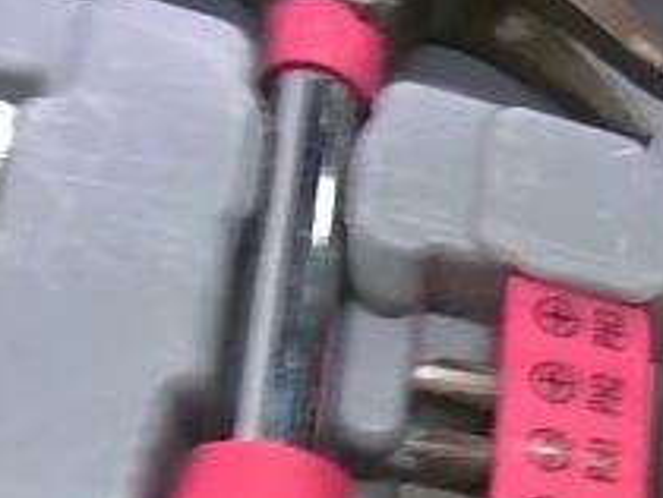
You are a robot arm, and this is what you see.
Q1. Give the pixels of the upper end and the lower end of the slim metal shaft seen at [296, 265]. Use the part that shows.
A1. [319, 72] and [276, 444]

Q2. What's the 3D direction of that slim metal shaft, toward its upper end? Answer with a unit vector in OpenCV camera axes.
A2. [0.13, -0.81, 0.57]

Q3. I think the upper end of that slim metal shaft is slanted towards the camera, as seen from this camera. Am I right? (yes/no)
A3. no

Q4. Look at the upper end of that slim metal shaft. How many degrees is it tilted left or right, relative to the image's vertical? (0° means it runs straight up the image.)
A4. right by 7 degrees

